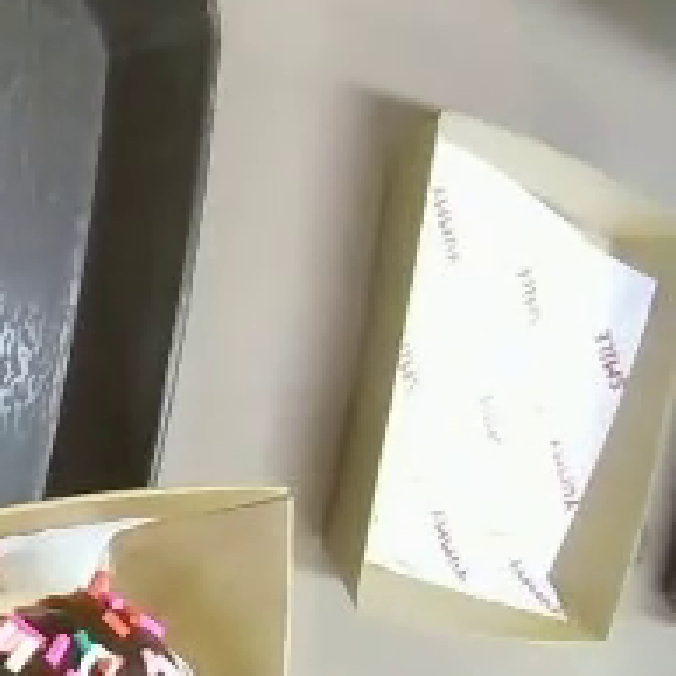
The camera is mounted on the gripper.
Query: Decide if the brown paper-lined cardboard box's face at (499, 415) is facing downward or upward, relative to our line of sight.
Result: downward
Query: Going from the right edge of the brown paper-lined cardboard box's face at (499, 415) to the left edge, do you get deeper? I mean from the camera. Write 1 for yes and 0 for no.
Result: 0
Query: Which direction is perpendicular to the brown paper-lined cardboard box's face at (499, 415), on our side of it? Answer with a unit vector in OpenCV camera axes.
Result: [0.61, 0.14, -0.78]
